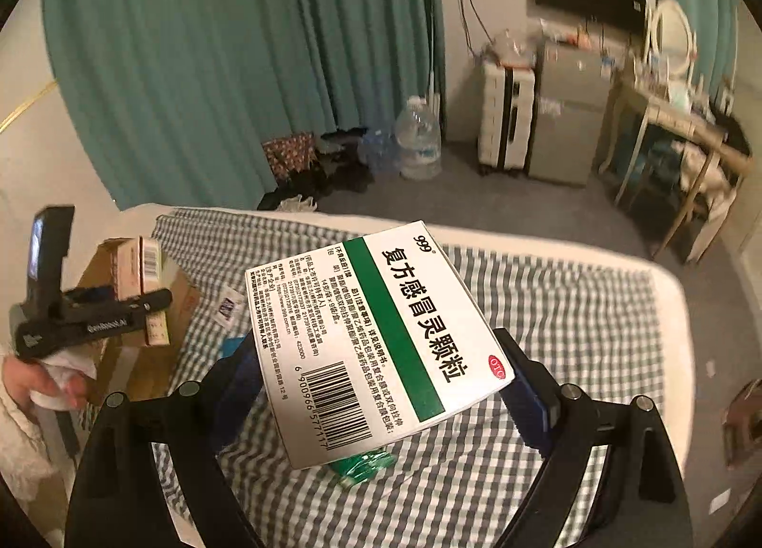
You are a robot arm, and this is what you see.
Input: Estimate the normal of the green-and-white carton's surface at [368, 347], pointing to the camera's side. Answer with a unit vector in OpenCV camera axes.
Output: (-0.03, -0.52, -0.85)
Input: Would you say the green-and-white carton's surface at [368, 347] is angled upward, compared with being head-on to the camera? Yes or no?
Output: Yes
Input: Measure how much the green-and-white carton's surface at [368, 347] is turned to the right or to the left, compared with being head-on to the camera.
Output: 4 degrees left
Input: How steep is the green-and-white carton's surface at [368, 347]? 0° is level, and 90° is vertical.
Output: 7 degrees
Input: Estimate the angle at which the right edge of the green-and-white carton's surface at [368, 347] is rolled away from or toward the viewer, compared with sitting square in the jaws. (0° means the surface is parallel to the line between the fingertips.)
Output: 2 degrees toward
